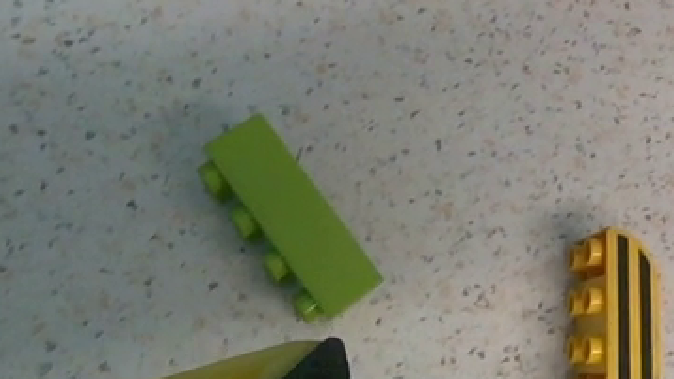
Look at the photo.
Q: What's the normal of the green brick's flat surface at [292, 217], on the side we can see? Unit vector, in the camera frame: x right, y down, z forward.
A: [0.04, -0.21, -0.98]
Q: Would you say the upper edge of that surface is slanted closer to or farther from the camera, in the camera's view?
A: farther from the camera
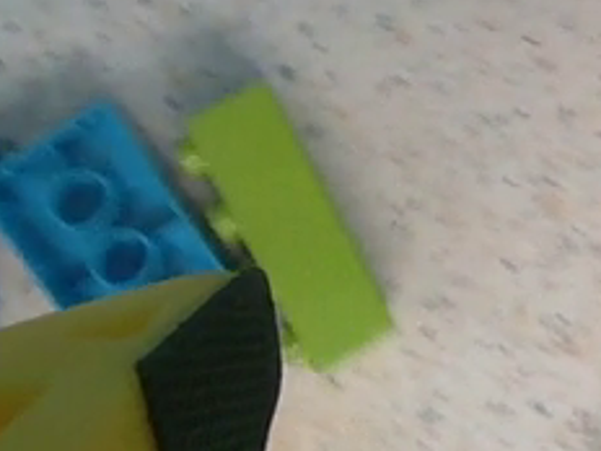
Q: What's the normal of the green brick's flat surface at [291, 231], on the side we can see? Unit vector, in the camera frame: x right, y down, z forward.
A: [-0.02, 0.09, -1.00]
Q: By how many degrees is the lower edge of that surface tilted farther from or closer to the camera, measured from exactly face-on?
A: 5 deg farther from the camera
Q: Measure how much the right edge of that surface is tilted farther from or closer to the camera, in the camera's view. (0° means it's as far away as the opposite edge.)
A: 2 deg closer to the camera
